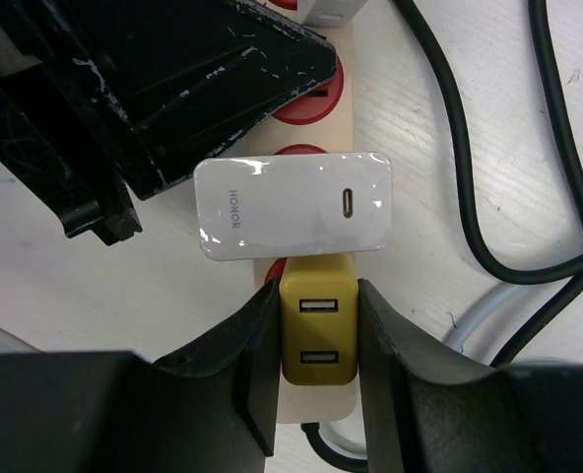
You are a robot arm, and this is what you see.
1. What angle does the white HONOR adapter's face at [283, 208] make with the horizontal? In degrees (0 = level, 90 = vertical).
9 degrees
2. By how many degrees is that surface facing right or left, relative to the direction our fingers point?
Right by 4 degrees
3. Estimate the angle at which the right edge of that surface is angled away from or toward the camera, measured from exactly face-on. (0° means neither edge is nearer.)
Toward by 3 degrees
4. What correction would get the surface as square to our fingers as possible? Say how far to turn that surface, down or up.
Turn it down by 37 degrees
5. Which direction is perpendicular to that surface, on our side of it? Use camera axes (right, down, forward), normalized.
x=-0.02, y=0.21, z=-0.98
